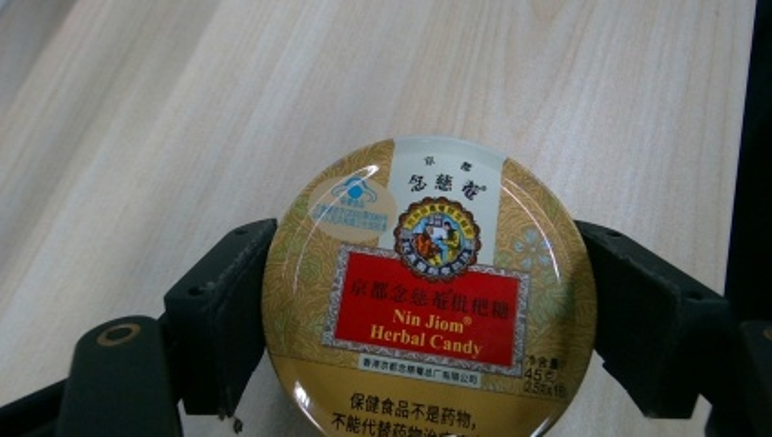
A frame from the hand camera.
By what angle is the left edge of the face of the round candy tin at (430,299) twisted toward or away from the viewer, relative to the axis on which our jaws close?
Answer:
Away by 1 deg.
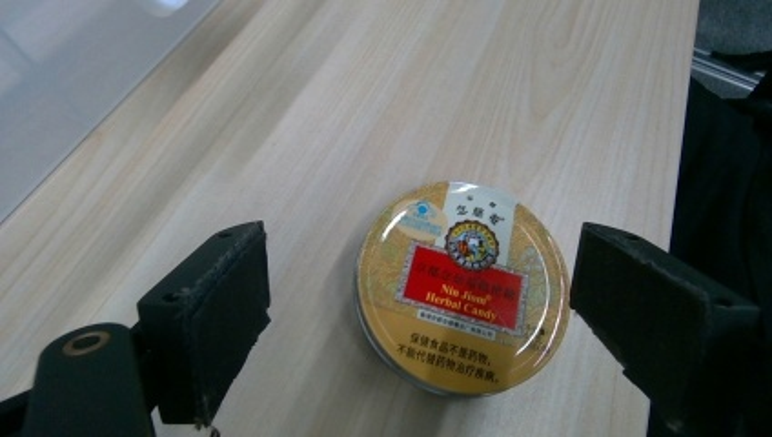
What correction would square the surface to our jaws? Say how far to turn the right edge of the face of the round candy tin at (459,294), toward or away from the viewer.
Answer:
Turn it toward the viewer by 5 deg.
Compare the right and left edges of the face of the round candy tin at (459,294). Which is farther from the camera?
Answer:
Right.
